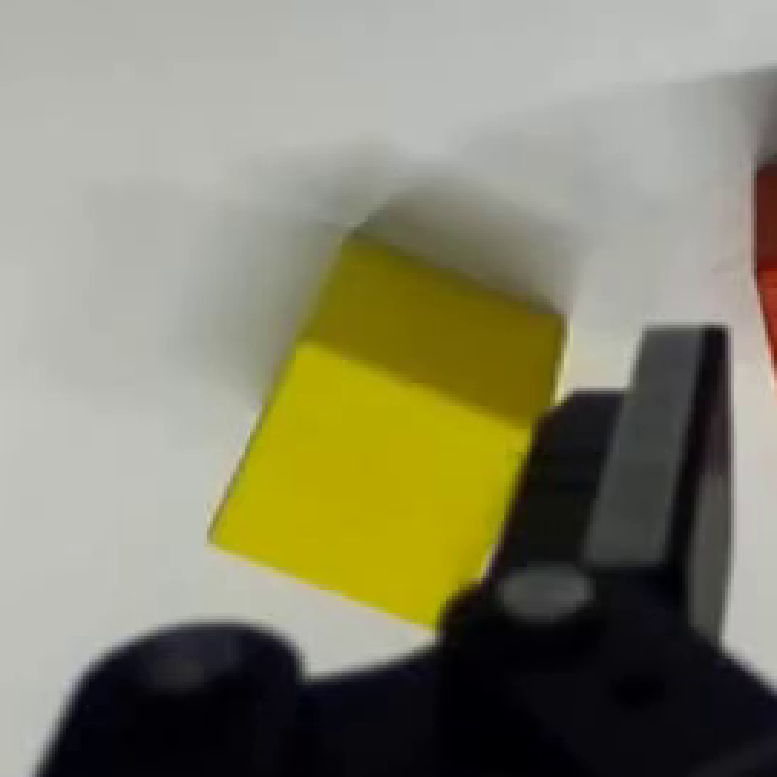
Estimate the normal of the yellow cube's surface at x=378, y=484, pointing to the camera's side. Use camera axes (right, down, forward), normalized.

[-0.15, 0.45, -0.88]

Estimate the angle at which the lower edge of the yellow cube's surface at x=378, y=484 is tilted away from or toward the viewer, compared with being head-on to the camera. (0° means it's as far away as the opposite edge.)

30° away.

